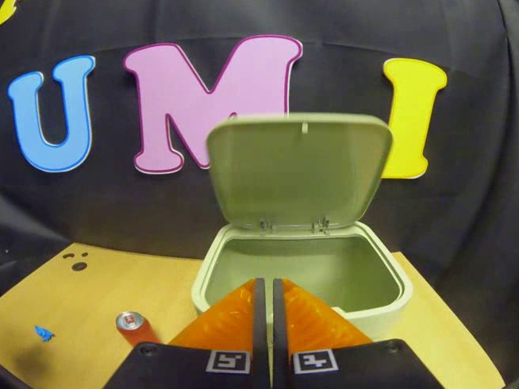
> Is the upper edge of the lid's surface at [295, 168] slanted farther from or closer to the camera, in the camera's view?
Closer.
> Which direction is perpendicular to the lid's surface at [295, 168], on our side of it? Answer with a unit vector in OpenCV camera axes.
[-0.03, 0.72, -0.69]
